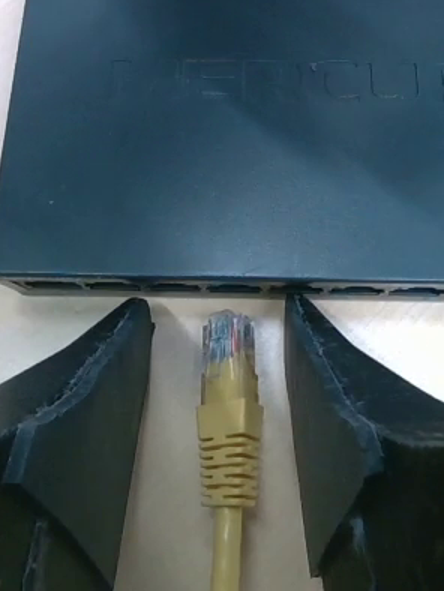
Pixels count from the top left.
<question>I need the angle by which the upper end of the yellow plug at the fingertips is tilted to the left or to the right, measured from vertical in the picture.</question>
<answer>Right by 1 deg</answer>
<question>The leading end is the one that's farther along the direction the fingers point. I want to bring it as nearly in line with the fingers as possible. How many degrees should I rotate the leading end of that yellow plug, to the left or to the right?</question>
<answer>Turn it left by 1 deg</answer>
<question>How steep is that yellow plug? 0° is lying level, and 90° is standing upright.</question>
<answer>1 deg</answer>
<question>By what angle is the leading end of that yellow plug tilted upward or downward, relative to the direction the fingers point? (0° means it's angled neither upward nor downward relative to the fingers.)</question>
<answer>Up by 24 deg</answer>
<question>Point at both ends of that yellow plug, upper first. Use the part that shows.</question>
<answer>(x=232, y=311) and (x=227, y=590)</answer>
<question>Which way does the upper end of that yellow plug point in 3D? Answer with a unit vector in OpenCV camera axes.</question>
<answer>x=0.02, y=-0.98, z=0.18</answer>
